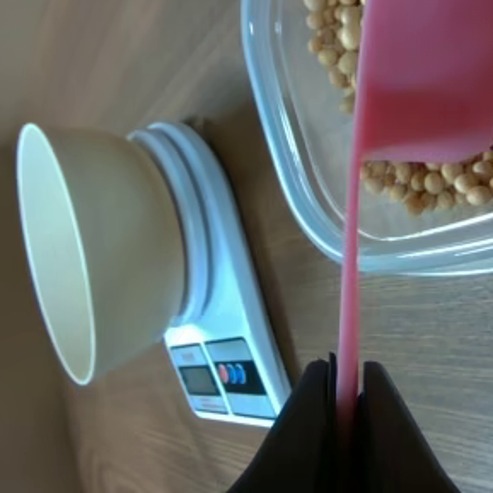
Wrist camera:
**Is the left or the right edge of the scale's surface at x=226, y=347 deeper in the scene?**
Left

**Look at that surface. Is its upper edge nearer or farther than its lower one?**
Nearer

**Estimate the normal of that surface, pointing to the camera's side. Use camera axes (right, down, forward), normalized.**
x=-0.83, y=0.29, z=-0.47

